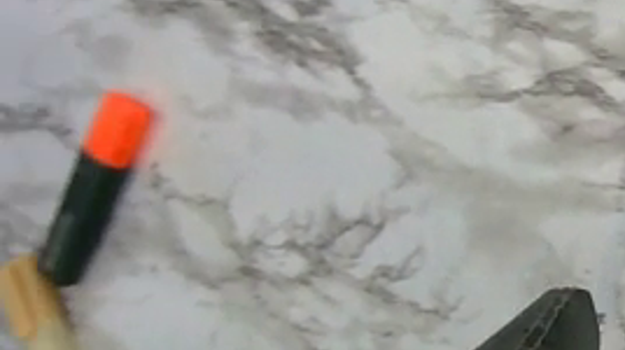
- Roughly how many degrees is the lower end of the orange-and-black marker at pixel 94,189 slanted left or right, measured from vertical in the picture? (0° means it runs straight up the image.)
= left by 23°
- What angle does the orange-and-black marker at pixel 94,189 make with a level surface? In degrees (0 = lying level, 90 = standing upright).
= 2°
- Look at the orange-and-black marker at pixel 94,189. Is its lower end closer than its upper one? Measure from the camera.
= no
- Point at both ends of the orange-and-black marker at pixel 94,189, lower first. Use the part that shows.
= 53,284 and 133,97
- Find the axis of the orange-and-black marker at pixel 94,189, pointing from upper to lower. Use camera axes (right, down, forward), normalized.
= [-0.37, 0.88, 0.29]
